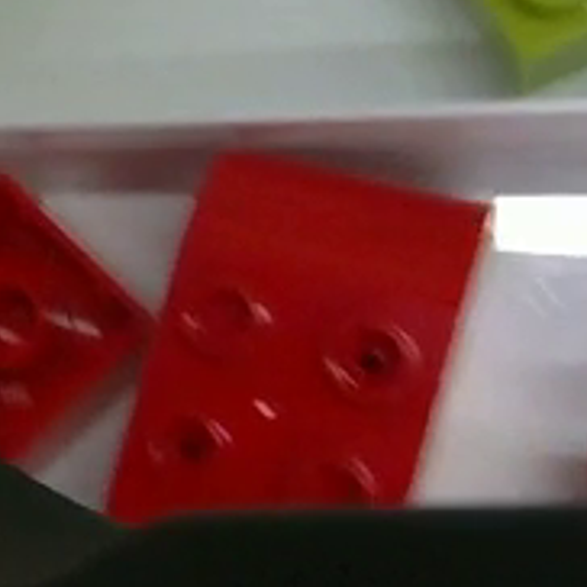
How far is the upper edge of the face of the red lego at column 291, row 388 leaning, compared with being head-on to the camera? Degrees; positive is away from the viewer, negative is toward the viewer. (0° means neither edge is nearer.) 4
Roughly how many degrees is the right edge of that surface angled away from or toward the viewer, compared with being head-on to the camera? 7° toward the viewer.
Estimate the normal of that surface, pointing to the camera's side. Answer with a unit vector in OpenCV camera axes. (-0.12, -0.13, -0.99)
